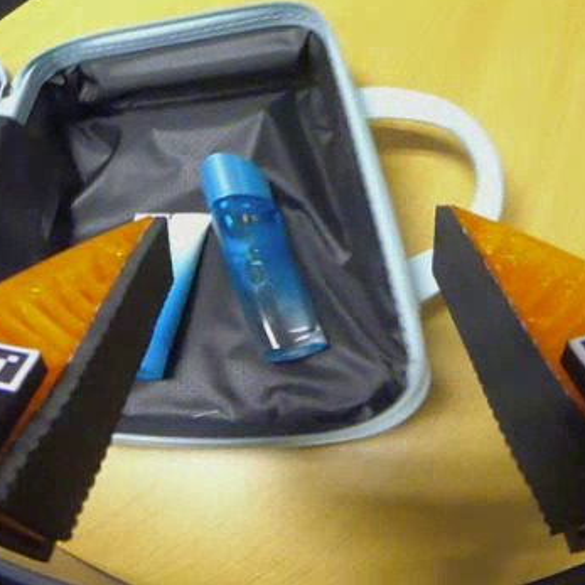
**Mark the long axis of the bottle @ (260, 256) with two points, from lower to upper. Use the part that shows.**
(300, 357) and (223, 152)

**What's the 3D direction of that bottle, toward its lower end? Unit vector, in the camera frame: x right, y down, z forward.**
(0.30, 0.92, -0.26)

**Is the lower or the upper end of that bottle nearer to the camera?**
The lower end

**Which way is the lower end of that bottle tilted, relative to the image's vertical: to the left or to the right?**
To the right

